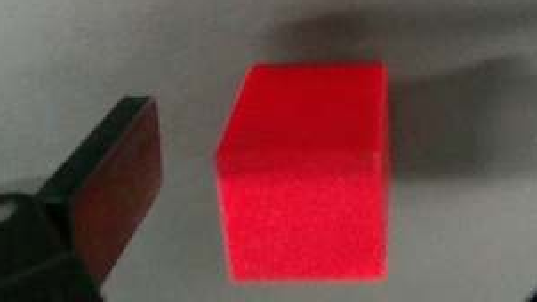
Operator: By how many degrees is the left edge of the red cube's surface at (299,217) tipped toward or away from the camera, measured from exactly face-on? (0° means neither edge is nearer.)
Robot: 8° away from the camera.
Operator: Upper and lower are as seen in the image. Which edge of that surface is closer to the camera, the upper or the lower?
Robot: The upper edge.
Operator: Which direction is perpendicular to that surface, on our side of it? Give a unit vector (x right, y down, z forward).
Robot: x=-0.15, y=0.59, z=-0.80
